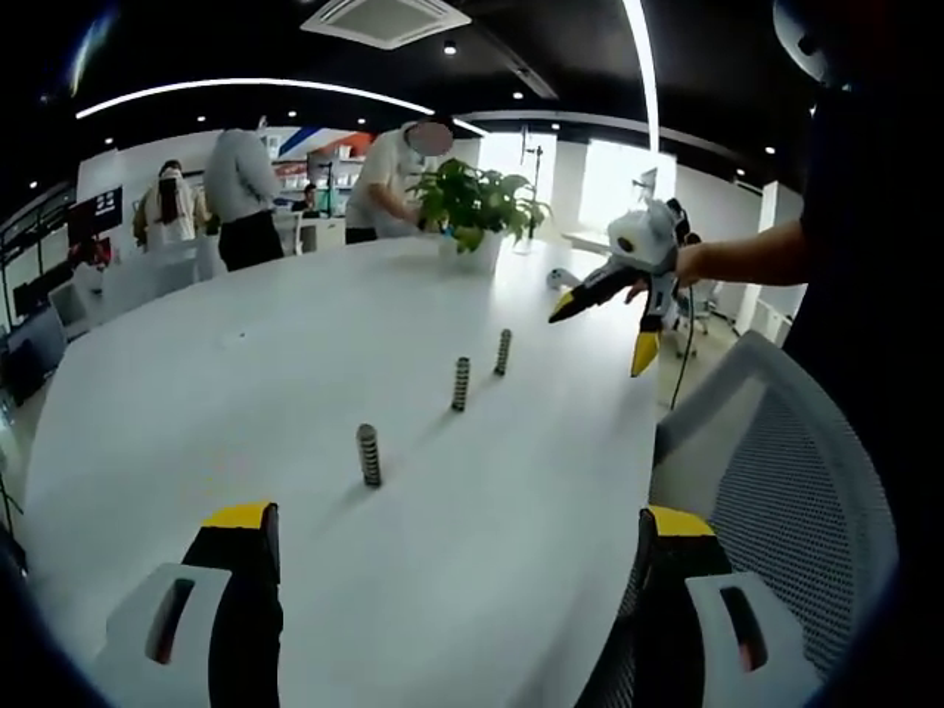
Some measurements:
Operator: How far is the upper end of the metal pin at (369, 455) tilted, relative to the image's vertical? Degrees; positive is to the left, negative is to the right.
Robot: 8
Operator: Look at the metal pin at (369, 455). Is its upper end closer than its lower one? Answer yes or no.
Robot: yes
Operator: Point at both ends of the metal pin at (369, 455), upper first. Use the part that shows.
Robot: (365, 423) and (373, 487)
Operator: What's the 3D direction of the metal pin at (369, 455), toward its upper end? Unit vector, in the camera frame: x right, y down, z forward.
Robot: x=0.11, y=-0.89, z=-0.44
